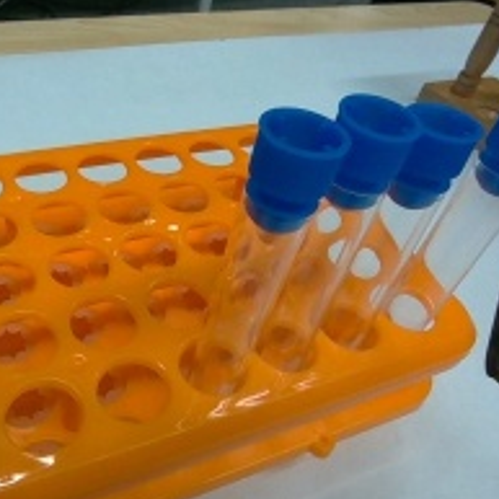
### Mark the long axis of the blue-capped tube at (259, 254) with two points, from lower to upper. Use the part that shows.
(205, 391) and (313, 113)

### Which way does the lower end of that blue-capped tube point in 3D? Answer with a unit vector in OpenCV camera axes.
[-0.24, 0.66, 0.71]

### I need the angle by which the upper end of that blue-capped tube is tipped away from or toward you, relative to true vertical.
toward me by 4 degrees

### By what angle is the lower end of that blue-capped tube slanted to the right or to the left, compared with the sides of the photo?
to the left by 21 degrees

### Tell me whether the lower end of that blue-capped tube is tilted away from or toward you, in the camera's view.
away from me

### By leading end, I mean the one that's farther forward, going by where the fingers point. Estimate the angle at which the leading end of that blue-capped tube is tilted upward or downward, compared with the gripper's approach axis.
downward by 60 degrees

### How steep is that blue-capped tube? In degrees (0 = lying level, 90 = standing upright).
86 degrees

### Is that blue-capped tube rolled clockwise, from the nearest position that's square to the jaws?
yes

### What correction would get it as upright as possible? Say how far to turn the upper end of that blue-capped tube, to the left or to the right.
turn it to the left by 2 degrees

